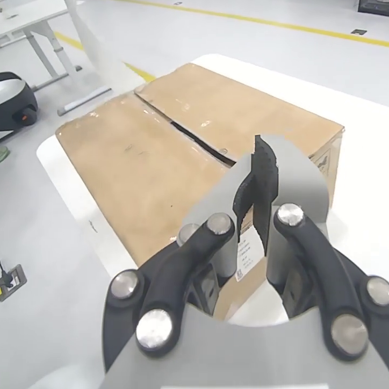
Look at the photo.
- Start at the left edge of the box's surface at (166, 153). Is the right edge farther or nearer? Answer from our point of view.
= nearer
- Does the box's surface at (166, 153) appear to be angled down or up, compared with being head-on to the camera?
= up
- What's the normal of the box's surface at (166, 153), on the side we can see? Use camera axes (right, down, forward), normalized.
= [-0.30, -0.57, -0.76]
